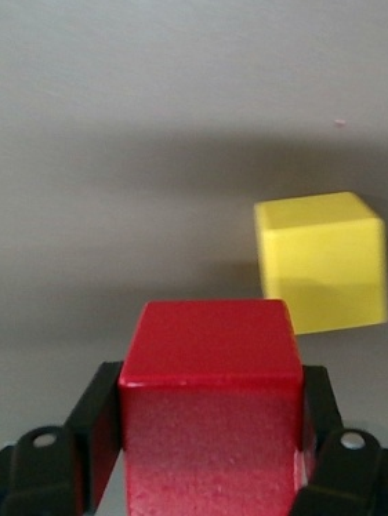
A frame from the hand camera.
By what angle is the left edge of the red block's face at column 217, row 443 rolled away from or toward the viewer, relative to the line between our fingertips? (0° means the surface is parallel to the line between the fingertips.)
0 deg

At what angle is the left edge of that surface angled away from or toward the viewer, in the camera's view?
3 deg away

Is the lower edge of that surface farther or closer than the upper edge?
Farther

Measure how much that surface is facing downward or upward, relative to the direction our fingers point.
5 deg down

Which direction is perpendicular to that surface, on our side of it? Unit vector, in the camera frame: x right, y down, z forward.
[-0.10, 0.29, -0.95]

